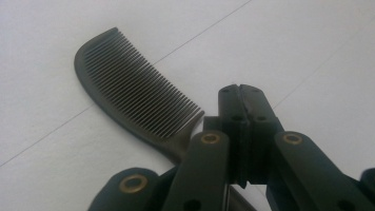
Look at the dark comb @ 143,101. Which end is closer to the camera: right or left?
Right.
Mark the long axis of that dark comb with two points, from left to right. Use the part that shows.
83,45 and 194,147
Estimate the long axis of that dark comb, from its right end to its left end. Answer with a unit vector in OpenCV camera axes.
x=-0.72, y=-0.65, z=0.24
